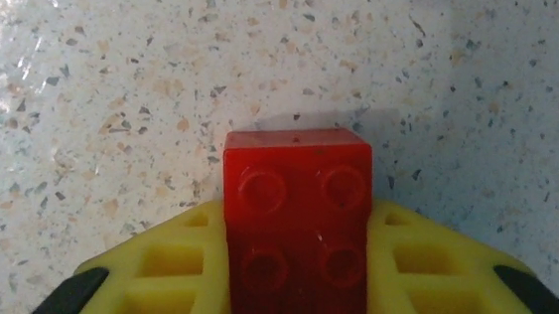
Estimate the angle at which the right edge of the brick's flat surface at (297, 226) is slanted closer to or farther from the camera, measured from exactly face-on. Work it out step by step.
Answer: Normal (right, down, forward): [0.07, 0.19, -0.98]
Result: 7 deg farther
